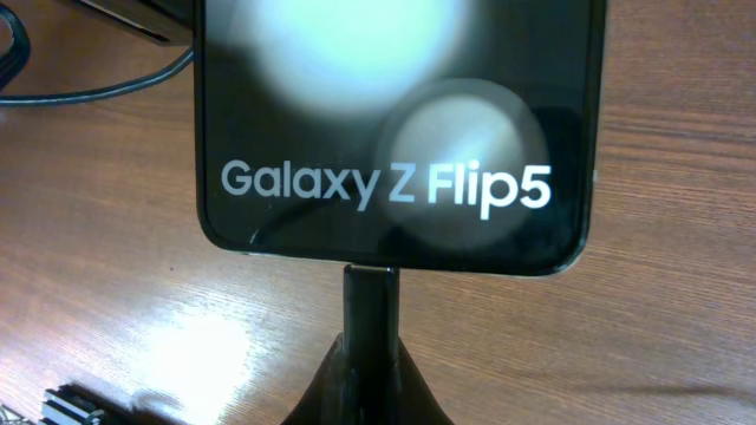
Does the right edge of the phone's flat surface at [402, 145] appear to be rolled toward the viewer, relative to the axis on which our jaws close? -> yes
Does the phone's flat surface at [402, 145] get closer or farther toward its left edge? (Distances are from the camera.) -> farther
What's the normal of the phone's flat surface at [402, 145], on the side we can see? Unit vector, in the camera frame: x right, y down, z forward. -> (-0.24, 0.07, -0.97)
